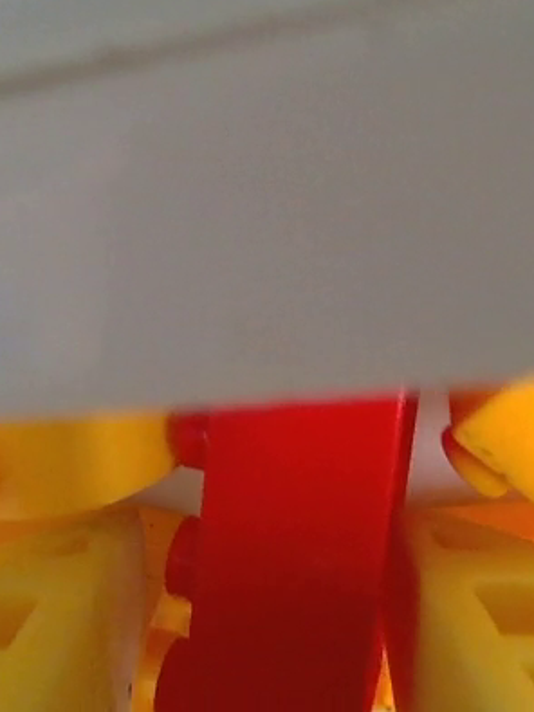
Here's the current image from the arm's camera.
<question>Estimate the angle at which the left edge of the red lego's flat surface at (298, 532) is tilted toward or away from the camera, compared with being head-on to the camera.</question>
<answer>Away by 6°</answer>
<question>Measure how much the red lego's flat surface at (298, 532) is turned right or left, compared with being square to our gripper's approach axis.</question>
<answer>Left by 10°</answer>
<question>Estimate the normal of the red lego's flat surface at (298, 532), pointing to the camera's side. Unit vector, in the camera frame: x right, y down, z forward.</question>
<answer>(-0.14, 0.07, -0.99)</answer>
